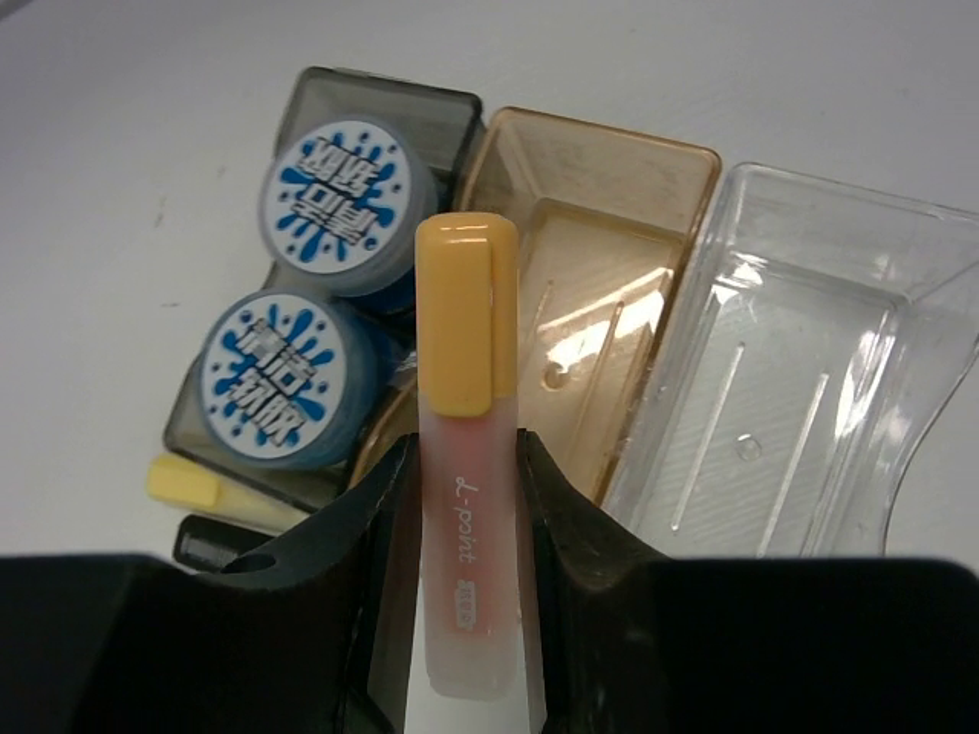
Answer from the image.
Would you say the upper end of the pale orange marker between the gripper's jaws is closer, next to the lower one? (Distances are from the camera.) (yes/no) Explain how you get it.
Ends: upper (467, 213); lower (468, 698)
Axis, lower to upper (right, down, forward): (0.01, -0.98, -0.20)
Result: yes
